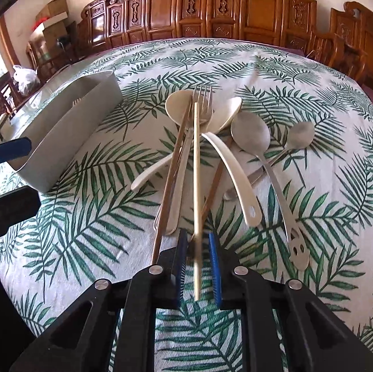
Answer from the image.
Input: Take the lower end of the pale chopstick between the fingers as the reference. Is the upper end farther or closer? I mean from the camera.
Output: Farther
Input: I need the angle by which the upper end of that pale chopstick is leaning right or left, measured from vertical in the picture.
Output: 1 degree left
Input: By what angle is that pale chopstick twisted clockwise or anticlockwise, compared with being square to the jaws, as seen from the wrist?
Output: 1 degree anticlockwise
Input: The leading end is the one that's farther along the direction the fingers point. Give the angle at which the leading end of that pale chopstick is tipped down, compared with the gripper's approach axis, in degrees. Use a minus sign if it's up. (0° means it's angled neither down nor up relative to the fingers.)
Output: -51
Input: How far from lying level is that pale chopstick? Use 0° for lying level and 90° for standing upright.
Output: 5 degrees
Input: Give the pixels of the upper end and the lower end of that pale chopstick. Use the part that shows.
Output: [196, 102] and [198, 300]
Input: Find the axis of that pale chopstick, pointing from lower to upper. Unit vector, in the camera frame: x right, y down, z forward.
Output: [0.01, -0.90, 0.44]
